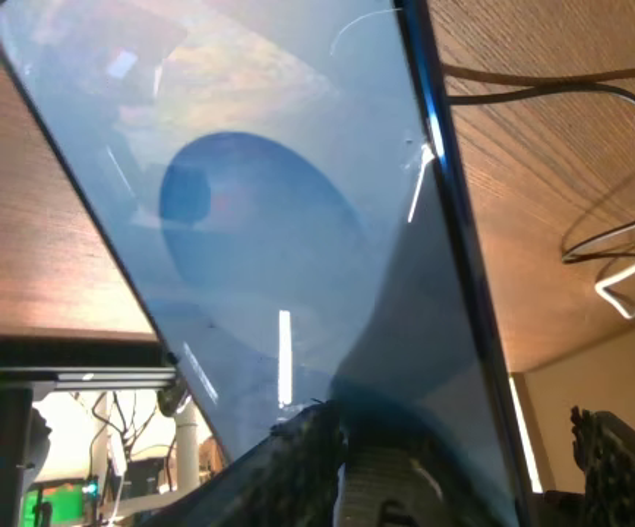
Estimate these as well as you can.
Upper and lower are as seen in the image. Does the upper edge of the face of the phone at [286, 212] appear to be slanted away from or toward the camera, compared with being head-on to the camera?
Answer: Toward.
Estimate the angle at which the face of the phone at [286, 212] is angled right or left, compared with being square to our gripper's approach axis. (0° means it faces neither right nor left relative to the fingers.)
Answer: Left by 17 degrees.
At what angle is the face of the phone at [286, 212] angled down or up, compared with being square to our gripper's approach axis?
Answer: Down by 3 degrees.
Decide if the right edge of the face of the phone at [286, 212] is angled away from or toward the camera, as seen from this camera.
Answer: Toward.
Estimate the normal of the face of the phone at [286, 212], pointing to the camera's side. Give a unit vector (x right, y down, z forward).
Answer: (-0.54, 0.46, -0.70)
